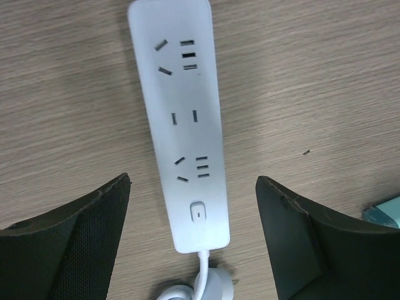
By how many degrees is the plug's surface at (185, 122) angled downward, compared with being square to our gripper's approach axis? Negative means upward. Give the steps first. Normal (right, down, forward): (0.08, 0.38, -0.92)
Fingers: (-0.01, -0.77, 0.64)
Result: -27
